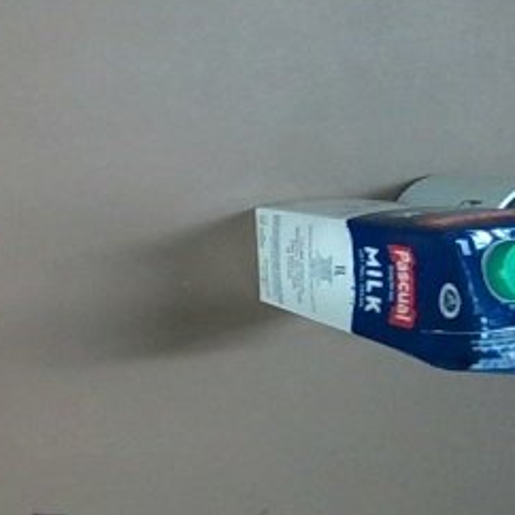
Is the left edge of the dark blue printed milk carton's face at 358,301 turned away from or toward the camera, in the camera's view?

away

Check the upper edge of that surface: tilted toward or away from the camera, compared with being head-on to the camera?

toward

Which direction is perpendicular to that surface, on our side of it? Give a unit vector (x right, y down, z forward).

x=-0.86, y=0.08, z=-0.50

